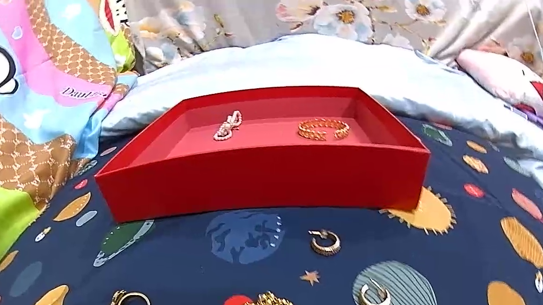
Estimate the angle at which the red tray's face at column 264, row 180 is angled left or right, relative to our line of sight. Left by 4°
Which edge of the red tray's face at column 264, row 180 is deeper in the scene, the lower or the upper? The lower edge
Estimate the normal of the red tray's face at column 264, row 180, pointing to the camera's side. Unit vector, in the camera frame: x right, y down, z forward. [-0.04, 0.42, -0.91]
